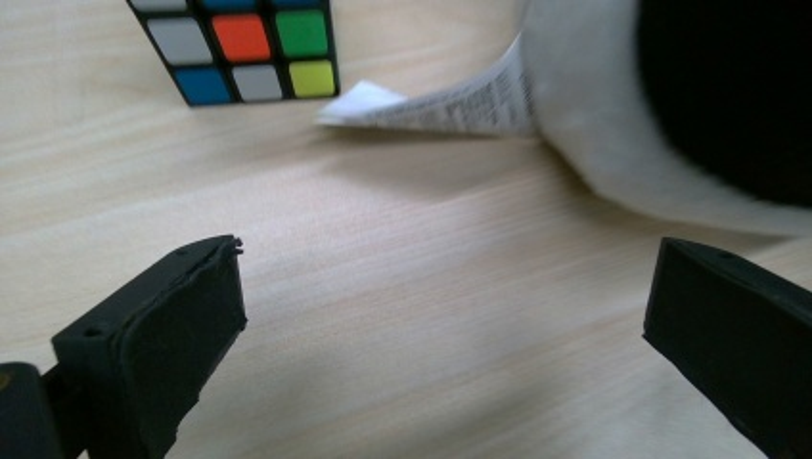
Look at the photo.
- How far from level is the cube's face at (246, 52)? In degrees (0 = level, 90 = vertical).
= 90°
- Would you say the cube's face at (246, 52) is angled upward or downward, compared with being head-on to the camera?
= down
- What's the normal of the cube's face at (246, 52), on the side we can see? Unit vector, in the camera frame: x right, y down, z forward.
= (0.12, 0.89, -0.44)
